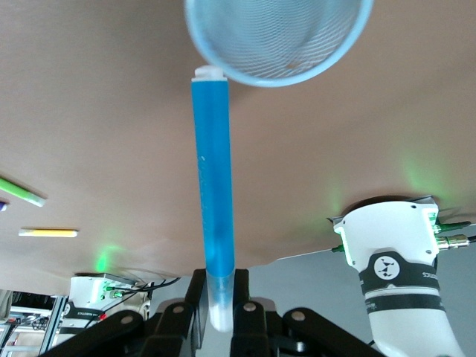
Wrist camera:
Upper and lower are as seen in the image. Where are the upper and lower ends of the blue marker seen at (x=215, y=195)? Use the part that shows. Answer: (x=208, y=65) and (x=223, y=331)
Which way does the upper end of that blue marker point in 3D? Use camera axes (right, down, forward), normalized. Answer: (-0.02, -0.93, -0.37)
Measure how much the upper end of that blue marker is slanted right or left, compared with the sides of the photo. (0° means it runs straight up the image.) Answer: left by 3 degrees
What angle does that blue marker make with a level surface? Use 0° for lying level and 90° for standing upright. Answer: 37 degrees
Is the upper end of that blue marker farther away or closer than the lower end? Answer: closer
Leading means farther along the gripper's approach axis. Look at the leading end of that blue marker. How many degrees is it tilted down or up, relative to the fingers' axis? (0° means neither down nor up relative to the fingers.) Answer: down by 75 degrees
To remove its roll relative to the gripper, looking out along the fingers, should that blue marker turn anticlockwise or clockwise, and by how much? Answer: 0 degrees
